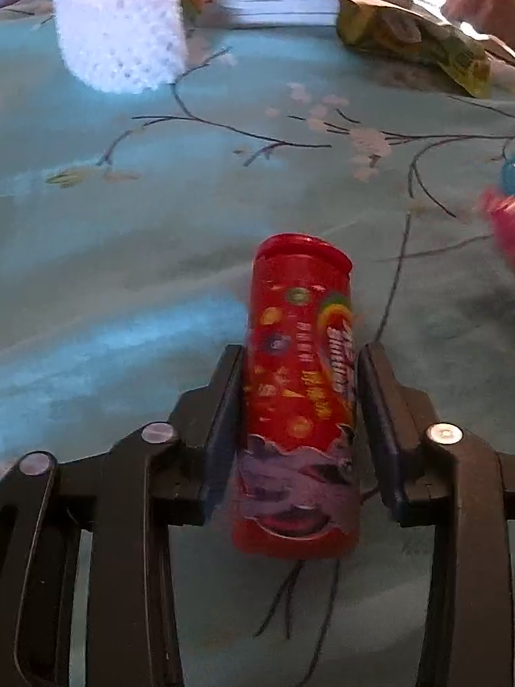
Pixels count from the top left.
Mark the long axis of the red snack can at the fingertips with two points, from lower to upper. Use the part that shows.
(293,558) and (303,234)
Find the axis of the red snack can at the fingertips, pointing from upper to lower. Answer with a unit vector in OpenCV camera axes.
x=-0.08, y=0.91, z=-0.41
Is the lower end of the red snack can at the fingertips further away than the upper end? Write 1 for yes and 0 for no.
0
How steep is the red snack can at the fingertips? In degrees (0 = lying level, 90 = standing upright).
2°
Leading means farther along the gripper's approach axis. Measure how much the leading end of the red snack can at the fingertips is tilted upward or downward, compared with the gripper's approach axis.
38° upward
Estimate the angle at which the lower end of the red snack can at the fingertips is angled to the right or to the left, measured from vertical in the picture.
2° to the left
